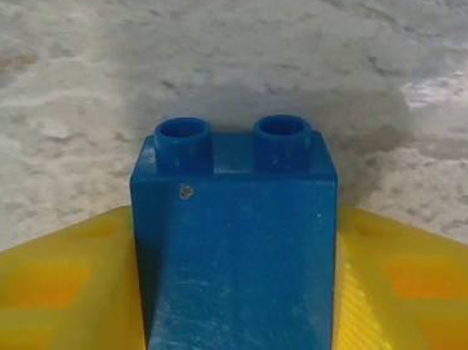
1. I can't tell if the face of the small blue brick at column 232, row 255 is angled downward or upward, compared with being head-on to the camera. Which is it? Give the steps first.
Normal (right, down, forward): [-0.02, 0.47, -0.88]
Result: down
